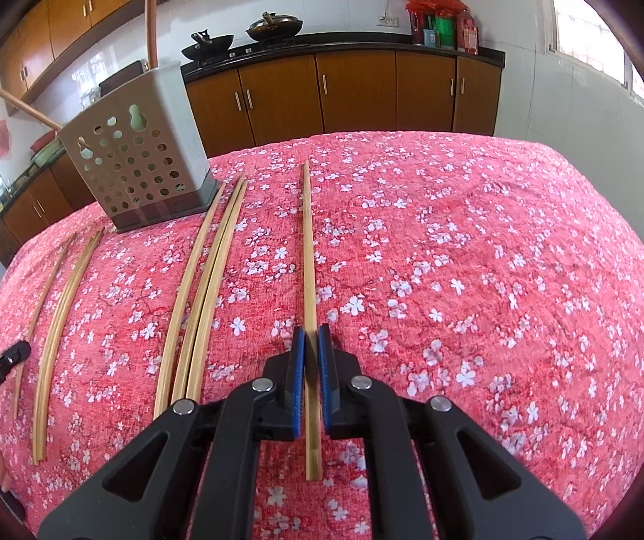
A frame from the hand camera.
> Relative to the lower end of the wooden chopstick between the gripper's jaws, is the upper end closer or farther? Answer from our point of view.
Farther.
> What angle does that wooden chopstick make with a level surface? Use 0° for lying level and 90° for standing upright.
0°.
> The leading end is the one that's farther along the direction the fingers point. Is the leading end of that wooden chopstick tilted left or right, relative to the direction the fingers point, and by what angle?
Left by 2°.
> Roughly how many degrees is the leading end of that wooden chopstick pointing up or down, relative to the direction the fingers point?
Up by 34°.
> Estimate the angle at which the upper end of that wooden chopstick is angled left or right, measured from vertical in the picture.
Left by 2°.
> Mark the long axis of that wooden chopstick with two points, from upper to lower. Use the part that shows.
(306, 160) and (315, 480)
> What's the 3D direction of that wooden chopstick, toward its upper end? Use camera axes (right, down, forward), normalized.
[-0.05, -0.76, 0.65]
